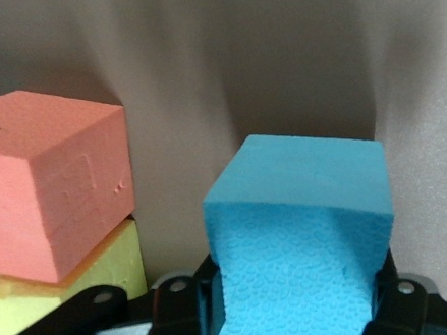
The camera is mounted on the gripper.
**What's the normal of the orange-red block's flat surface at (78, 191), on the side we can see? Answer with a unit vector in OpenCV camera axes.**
x=0.93, y=0.14, z=-0.34

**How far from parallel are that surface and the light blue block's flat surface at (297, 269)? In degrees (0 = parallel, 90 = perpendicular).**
86°

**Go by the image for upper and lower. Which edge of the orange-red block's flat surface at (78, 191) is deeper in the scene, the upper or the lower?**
lower

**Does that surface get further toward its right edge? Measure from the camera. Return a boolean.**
true

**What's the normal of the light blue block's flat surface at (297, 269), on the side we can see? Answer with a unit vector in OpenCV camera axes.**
x=-0.29, y=0.40, z=-0.87

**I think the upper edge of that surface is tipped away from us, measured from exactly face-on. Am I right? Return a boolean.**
false

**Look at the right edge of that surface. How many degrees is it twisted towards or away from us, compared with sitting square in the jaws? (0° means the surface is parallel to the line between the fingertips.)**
towards by 3°

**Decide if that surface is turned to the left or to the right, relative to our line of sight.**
left

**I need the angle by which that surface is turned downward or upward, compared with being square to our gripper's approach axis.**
down by 12°

